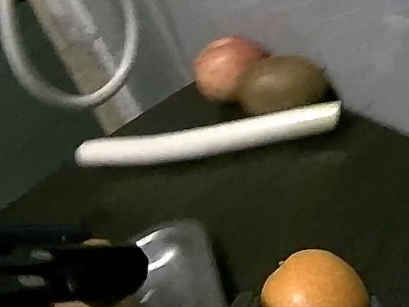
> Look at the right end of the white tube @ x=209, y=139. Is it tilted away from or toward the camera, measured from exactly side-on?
toward
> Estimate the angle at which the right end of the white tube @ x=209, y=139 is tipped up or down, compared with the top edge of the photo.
up by 9°
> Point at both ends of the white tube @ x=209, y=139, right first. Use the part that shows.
x=342, y=118 and x=76, y=162
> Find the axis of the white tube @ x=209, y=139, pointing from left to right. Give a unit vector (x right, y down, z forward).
(0.83, -0.12, -0.54)
